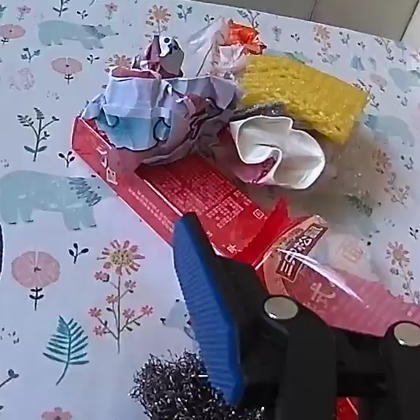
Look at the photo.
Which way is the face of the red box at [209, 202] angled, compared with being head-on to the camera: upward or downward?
Up
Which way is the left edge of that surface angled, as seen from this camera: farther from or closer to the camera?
Closer
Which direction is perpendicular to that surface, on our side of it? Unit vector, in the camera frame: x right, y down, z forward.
[0.30, -0.59, -0.75]
